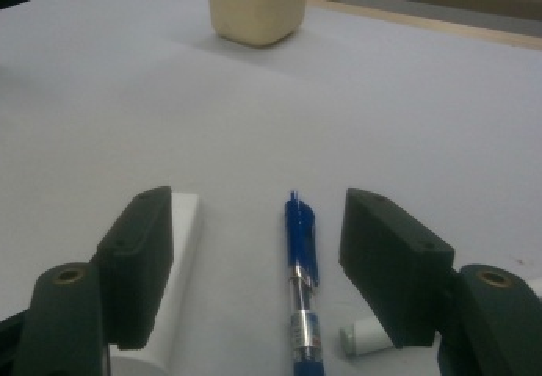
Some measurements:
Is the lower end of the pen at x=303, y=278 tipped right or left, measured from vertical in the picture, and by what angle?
2° right.
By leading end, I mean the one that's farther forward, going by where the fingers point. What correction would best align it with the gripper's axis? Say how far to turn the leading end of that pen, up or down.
Turn it 29° down.
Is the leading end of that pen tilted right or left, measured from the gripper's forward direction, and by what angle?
8° right.
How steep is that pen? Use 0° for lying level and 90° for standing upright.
1°.
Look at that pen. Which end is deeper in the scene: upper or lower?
The upper end.
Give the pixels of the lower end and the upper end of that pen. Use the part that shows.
x=306, y=375 and x=299, y=191
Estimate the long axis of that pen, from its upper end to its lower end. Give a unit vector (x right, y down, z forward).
[-0.03, 0.73, -0.68]
